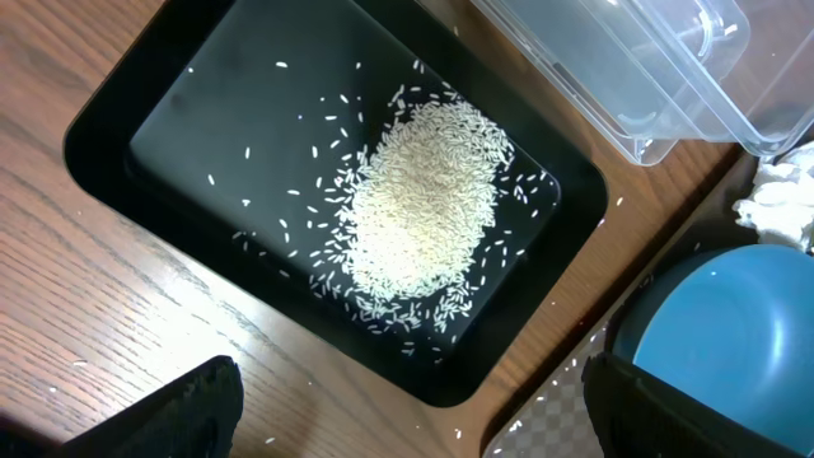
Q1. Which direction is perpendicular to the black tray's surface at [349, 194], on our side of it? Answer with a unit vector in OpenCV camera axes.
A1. x=0.20, y=0.13, z=-0.97

